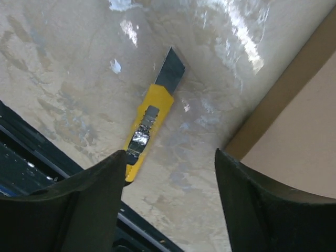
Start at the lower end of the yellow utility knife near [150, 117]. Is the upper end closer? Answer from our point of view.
Yep.
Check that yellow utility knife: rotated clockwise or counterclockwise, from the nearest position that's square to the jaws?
Clockwise.
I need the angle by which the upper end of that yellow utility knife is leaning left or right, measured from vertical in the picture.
23° right.
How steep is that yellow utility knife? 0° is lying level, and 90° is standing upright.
5°.
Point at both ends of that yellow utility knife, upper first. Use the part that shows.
[178, 51] and [122, 183]
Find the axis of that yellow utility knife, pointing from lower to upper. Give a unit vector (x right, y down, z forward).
x=0.39, y=-0.81, z=-0.44
